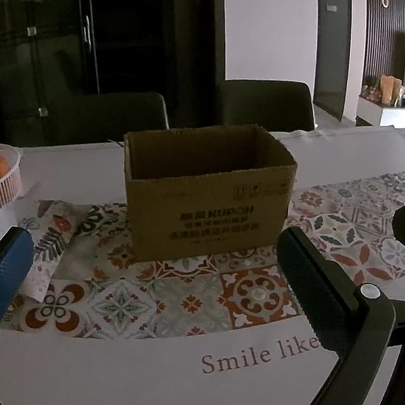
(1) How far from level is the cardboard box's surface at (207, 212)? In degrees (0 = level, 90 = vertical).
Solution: 89 degrees
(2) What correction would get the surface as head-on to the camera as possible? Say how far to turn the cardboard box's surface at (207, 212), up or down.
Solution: turn it 40 degrees up
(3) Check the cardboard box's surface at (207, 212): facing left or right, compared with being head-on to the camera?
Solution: right
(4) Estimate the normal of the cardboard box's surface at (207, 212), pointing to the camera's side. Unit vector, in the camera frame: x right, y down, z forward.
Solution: x=0.20, y=0.60, z=-0.78
